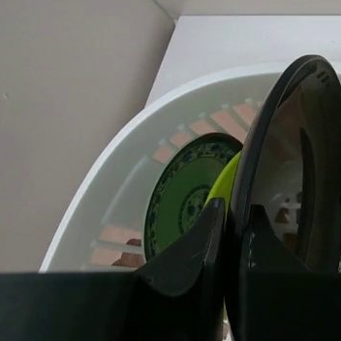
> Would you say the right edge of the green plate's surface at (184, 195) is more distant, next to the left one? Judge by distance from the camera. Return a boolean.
true
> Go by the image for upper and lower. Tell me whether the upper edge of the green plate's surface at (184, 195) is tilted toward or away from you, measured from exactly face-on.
toward
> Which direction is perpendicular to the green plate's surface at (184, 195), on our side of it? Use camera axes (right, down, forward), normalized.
x=0.69, y=0.22, z=-0.68
